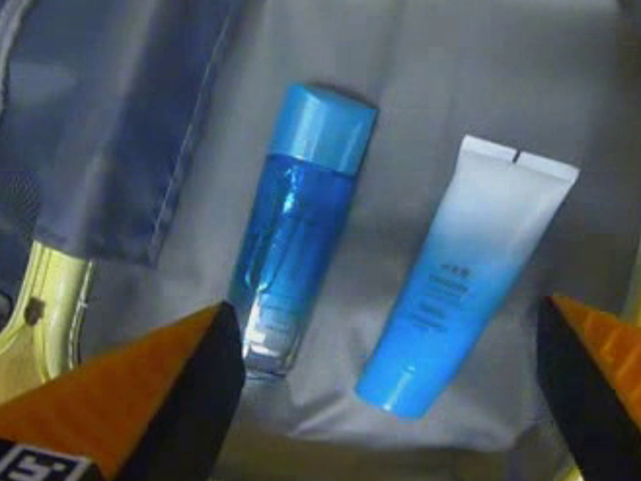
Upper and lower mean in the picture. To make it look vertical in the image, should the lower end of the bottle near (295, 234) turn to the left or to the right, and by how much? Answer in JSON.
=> {"turn": "right", "degrees": 18}
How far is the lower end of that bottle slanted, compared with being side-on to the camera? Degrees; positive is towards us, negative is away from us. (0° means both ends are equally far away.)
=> -7
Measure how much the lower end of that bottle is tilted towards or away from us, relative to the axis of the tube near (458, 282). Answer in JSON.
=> {"direction": "away", "degrees": 4}
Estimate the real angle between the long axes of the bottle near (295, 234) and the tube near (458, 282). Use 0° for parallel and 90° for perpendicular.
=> 10°.
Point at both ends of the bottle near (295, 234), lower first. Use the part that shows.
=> (249, 375) and (341, 93)
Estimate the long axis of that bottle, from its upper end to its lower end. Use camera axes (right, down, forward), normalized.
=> (-0.27, 0.96, 0.12)
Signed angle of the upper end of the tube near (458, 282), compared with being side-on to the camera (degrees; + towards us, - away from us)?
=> 2
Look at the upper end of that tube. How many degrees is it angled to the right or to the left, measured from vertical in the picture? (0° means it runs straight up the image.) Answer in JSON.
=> {"direction": "right", "degrees": 27}
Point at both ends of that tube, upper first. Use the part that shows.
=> (521, 149) and (387, 410)
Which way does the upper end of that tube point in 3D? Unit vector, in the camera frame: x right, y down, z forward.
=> (0.42, -0.90, -0.04)
